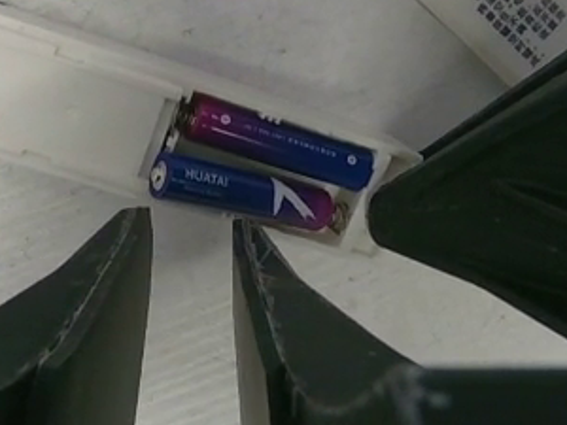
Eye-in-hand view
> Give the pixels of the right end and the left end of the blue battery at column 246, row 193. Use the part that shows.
column 344, row 216 and column 150, row 171
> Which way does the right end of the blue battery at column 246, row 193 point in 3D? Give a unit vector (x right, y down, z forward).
x=0.87, y=0.19, z=0.45
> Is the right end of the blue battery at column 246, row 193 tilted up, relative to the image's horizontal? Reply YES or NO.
NO
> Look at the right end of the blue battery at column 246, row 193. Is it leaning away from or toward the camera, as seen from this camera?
away
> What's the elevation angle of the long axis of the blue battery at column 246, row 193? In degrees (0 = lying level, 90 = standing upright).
7°
